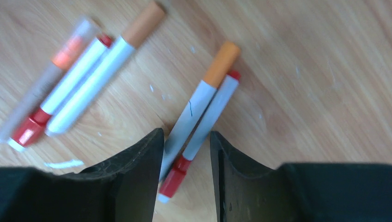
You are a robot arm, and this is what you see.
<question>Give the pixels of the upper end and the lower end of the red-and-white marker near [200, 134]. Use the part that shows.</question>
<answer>[237, 71] and [161, 201]</answer>
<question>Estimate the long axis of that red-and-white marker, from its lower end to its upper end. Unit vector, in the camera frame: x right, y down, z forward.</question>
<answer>x=0.48, y=-0.85, z=-0.20</answer>
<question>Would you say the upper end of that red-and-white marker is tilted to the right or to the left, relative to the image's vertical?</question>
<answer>To the right.</answer>
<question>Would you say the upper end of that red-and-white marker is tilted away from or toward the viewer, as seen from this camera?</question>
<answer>Toward the viewer.</answer>
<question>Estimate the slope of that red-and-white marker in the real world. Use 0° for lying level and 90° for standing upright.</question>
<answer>1 degree.</answer>
